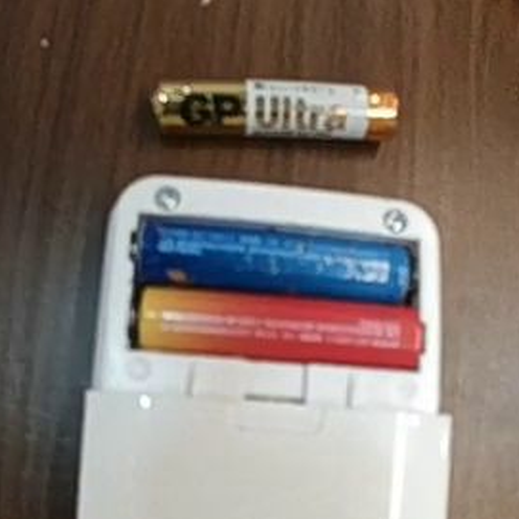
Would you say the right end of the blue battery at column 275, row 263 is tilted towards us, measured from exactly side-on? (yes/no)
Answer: No
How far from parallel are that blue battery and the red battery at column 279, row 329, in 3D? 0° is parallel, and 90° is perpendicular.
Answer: 2 degrees
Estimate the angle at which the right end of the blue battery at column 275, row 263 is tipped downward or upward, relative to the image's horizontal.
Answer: Down by 5 degrees
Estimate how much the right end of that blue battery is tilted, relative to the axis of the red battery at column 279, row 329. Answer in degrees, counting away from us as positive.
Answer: 2
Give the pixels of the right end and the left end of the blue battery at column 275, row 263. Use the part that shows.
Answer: column 414, row 278 and column 135, row 251
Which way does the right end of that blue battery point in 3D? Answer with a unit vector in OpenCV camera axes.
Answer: (0.99, 0.09, 0.11)
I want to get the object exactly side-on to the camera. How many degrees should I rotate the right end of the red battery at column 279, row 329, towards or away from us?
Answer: Turn it towards us by 7 degrees
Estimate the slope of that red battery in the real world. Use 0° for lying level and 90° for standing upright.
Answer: 2 degrees
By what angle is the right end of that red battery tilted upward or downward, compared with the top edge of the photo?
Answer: Down by 5 degrees
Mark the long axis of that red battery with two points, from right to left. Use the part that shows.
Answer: column 422, row 343 and column 135, row 317
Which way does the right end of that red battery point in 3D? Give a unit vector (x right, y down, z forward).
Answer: (0.99, 0.09, 0.07)
